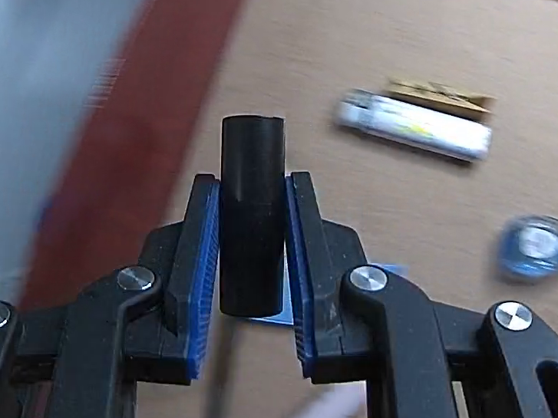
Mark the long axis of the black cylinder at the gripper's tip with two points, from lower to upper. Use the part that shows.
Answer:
x=252, y=317 and x=251, y=115
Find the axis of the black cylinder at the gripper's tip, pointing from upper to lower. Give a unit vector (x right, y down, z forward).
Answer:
[0.01, 1.00, 0.07]
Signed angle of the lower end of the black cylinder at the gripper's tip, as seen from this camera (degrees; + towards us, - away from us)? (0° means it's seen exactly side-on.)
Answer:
-5
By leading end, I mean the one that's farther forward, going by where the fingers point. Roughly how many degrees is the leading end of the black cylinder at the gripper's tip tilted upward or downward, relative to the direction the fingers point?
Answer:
62 degrees up.
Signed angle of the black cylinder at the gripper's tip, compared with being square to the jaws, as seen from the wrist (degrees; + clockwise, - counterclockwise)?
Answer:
-1
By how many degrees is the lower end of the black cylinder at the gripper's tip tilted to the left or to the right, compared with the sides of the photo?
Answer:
0 degrees.
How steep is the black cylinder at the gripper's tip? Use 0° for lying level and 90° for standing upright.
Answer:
18 degrees.
